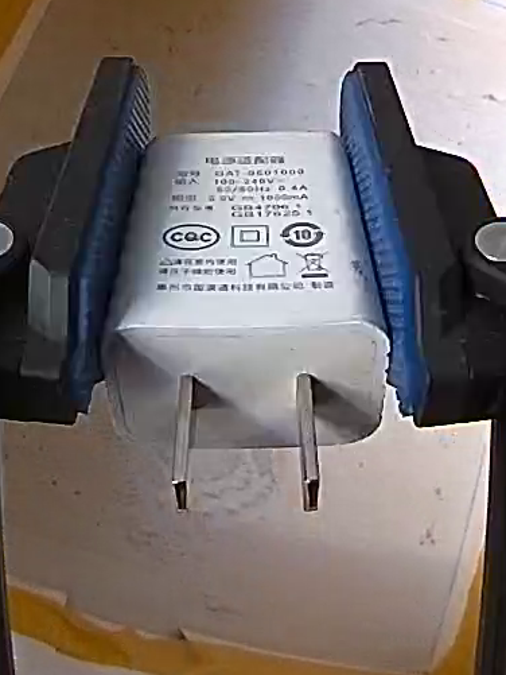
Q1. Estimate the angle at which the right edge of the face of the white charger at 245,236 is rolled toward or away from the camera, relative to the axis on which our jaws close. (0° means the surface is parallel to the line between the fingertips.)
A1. Toward by 2°

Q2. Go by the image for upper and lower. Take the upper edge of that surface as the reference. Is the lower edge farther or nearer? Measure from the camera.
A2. Nearer

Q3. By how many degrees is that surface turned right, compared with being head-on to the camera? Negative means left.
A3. -3

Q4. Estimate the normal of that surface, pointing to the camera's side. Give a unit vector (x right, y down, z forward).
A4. [-0.02, -0.67, -0.74]

